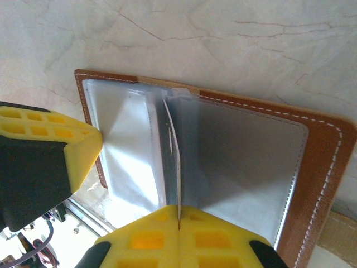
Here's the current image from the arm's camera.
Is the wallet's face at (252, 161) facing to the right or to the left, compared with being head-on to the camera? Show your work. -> Normal (right, down, forward): x=-0.56, y=0.41, z=-0.72
Result: To the left.
